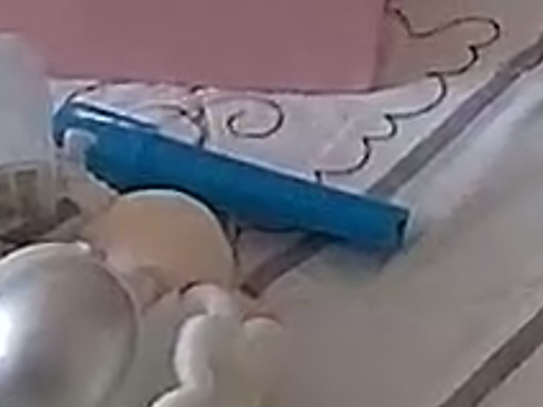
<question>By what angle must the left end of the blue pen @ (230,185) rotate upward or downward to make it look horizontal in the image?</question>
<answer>Turn it 17° downward.</answer>
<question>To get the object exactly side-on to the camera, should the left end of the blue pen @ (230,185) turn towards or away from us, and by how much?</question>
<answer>Turn it 11° towards us.</answer>
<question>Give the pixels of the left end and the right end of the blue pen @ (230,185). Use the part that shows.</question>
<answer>(51,126) and (410,237)</answer>
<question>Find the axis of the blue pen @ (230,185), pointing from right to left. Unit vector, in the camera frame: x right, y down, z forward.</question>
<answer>x=-0.94, y=-0.31, z=0.15</answer>
